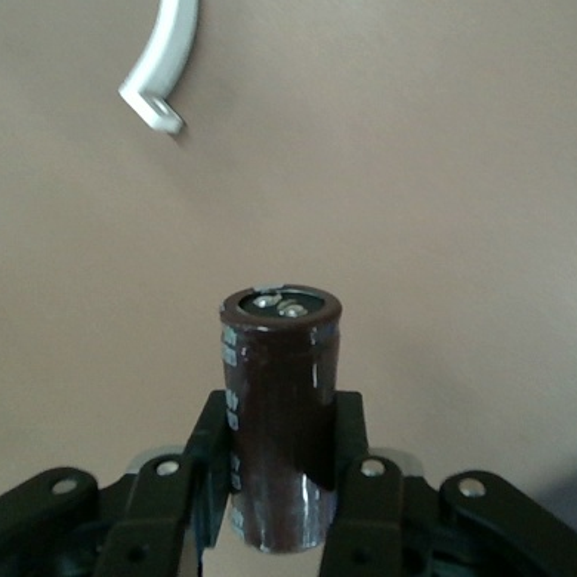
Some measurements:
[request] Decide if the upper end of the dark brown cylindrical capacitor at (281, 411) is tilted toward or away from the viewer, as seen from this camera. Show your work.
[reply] Ends: upper (281, 286); lower (281, 552)
Axis, lower to upper (right, down, forward): x=0.00, y=-0.94, z=-0.34
Result: Toward the viewer.
